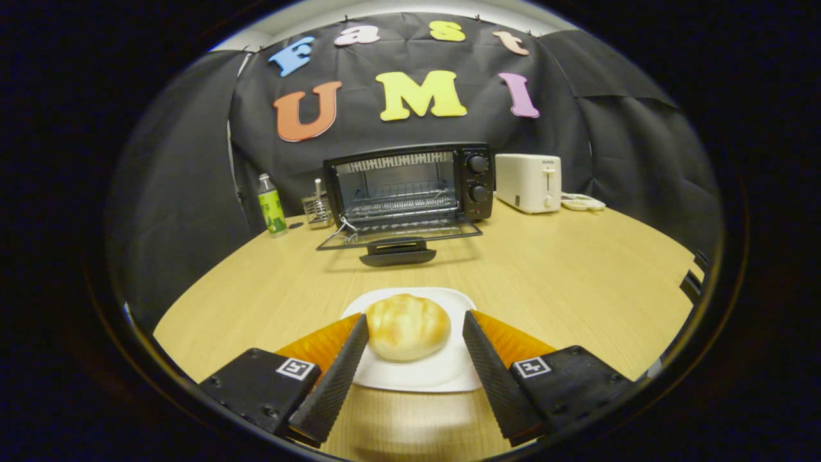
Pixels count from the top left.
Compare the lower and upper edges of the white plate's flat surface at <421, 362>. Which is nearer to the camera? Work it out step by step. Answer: Normal (right, down, forward): x=-0.11, y=-0.91, z=-0.40
Result: The lower edge
